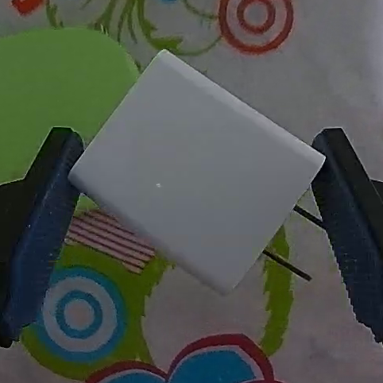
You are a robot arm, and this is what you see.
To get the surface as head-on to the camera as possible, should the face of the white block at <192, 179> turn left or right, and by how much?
turn it 3° right

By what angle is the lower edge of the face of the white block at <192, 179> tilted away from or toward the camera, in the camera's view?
0°

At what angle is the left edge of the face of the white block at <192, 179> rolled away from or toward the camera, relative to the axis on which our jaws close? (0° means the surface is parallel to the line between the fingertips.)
3° away

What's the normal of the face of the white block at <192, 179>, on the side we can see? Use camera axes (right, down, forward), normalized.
x=-0.05, y=0.02, z=-1.00

